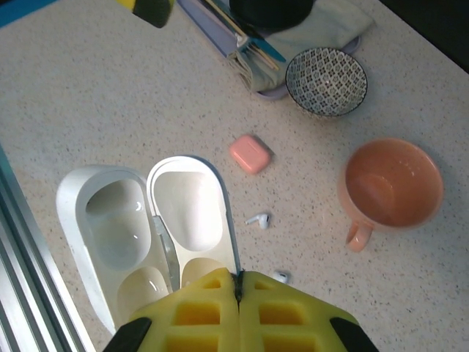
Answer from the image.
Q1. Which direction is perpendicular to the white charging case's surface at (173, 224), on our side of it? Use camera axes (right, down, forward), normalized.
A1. (-0.21, 0.34, -0.92)

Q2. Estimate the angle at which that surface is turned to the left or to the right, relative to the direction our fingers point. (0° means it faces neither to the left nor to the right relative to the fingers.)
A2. 12 degrees left

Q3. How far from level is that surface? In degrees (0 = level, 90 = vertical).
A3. 41 degrees

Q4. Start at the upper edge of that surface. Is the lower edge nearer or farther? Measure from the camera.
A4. farther

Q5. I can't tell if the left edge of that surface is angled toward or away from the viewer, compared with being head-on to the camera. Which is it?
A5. away

